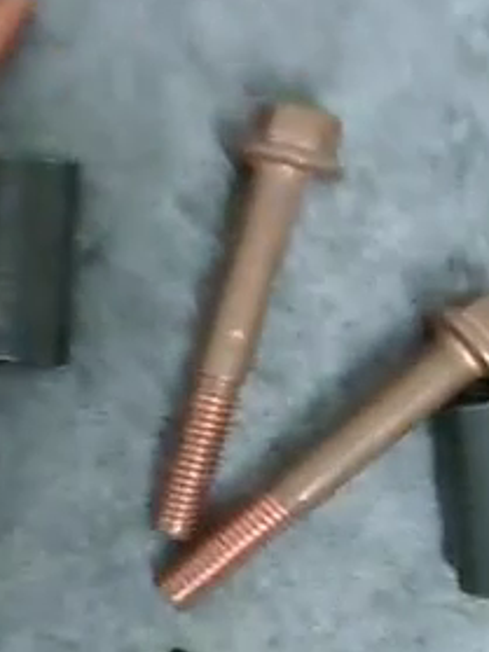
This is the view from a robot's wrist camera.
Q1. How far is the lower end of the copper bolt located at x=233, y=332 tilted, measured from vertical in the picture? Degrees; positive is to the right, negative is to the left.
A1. -17

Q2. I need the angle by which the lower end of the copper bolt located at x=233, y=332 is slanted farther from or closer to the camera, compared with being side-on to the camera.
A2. 0 deg

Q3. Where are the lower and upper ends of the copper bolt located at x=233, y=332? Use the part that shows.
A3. x=171, y=537 and x=302, y=105

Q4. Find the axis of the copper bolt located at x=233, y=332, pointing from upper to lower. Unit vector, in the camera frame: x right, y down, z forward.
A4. [-0.27, 0.96, -0.01]

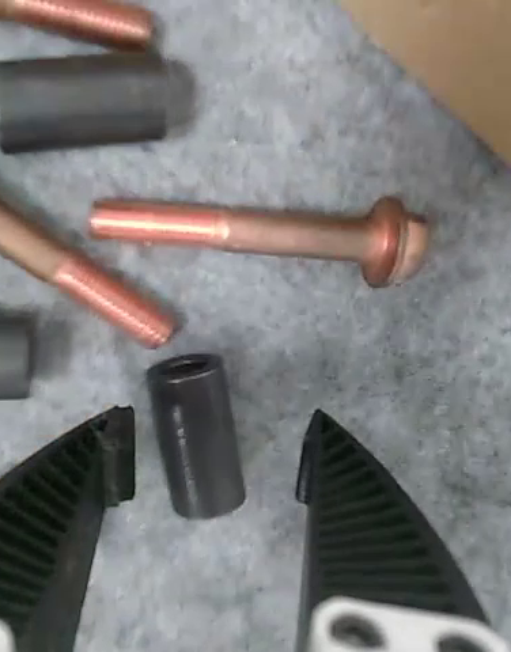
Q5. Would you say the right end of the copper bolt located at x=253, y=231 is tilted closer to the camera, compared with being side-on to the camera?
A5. nope

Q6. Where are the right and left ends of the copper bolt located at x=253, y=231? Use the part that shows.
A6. x=428, y=247 and x=89, y=216

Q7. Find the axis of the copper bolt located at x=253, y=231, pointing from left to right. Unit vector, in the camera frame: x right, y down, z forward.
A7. [0.96, 0.07, 0.27]

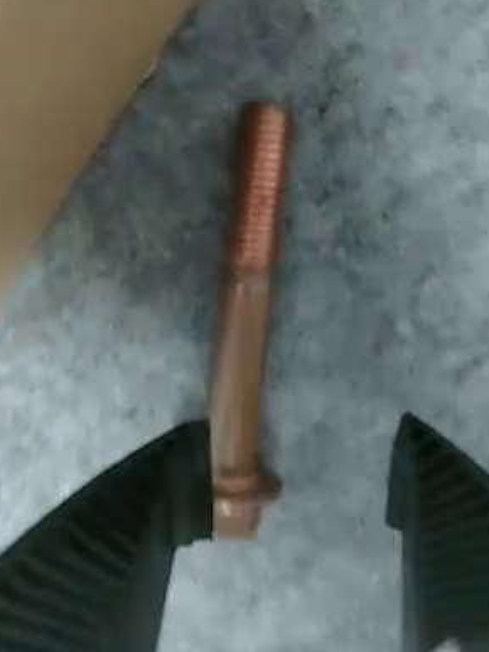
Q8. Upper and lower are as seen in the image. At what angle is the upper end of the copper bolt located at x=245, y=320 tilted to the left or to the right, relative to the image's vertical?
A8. 5 deg to the right

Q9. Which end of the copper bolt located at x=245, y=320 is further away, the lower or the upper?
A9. the lower end

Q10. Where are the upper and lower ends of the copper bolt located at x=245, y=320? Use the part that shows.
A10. x=264, y=103 and x=227, y=538

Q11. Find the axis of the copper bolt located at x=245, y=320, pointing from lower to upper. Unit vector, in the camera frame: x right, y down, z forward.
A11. [0.08, -0.98, -0.16]

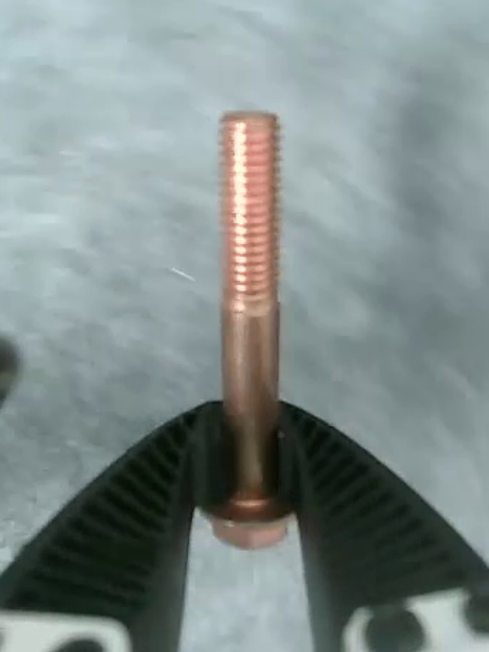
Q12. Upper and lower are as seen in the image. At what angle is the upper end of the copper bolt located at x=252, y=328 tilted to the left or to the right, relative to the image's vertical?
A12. 1 deg to the left

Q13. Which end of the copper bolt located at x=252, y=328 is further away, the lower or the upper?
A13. the lower end

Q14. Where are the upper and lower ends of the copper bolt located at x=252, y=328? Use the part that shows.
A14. x=250, y=112 and x=255, y=546

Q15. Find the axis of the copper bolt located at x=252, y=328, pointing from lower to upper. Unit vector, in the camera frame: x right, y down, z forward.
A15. [-0.02, -0.91, -0.40]

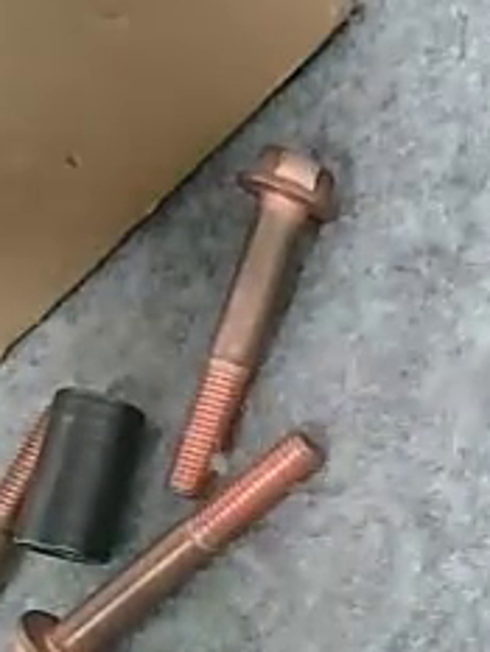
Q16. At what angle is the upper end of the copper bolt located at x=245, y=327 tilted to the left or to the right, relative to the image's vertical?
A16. 20 deg to the right

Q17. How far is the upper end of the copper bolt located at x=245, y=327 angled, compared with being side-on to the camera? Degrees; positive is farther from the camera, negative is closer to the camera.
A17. 7

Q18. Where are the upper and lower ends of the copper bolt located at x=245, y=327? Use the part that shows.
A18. x=306, y=156 and x=185, y=496

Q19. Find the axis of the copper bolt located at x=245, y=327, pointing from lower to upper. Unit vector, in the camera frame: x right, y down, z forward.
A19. [0.34, -0.93, 0.12]

